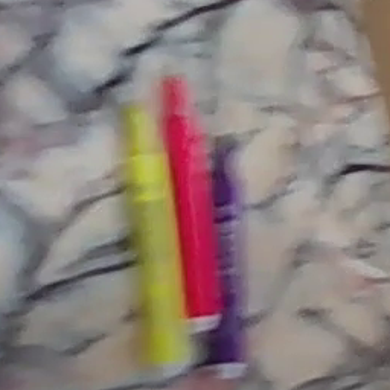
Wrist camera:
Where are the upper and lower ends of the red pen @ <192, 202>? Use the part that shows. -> <174, 76> and <208, 329>
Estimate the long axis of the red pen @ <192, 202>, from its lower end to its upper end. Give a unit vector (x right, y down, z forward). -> (-0.14, -0.96, 0.23)
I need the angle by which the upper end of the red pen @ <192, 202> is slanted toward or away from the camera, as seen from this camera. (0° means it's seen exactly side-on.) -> 13° away.
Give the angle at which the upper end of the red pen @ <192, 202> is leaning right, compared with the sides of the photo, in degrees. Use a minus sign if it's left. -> -8
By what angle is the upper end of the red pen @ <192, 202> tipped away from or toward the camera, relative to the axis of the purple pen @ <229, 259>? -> 6° toward.
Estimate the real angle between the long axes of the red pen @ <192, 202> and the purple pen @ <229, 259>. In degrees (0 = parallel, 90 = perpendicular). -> 9°.
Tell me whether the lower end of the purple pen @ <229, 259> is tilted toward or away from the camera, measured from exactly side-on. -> Toward.
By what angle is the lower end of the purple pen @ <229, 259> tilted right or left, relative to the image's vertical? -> 1° right.
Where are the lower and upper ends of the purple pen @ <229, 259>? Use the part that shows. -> <230, 377> and <225, 140>
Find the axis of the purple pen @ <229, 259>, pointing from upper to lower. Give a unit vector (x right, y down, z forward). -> (0.03, 0.94, -0.34)
